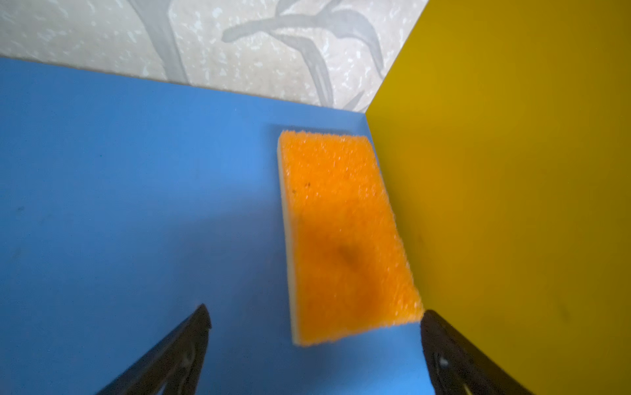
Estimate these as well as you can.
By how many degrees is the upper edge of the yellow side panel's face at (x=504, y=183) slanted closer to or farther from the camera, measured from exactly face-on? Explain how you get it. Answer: Normal (right, down, forward): [-0.95, -0.02, -0.30]
Result: 3° farther
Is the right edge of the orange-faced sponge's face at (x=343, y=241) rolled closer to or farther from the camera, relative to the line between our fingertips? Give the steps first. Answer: Normal (right, down, forward): [0.25, -0.43, -0.87]
Line between the fingertips: [1.00, 0.00, 0.02]
Result: farther
